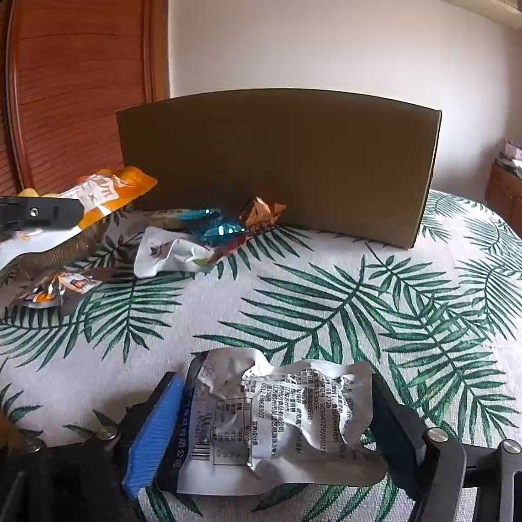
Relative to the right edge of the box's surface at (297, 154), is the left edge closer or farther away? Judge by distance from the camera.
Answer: Farther away.
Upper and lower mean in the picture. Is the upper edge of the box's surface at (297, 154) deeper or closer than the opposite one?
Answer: Closer.
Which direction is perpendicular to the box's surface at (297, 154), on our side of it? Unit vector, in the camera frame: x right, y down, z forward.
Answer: (-0.35, 0.55, -0.76)
